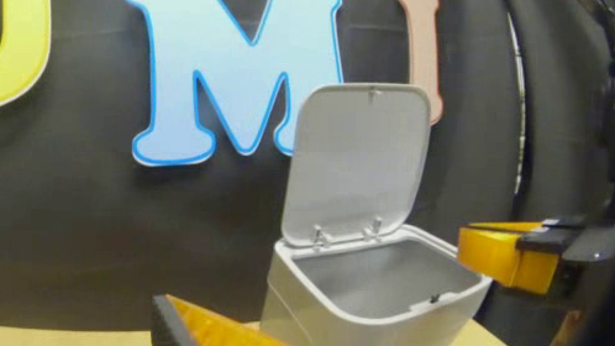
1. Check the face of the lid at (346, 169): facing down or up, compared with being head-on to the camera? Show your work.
Normal (right, down, forward): (0.49, 0.29, -0.82)
Result: Down.
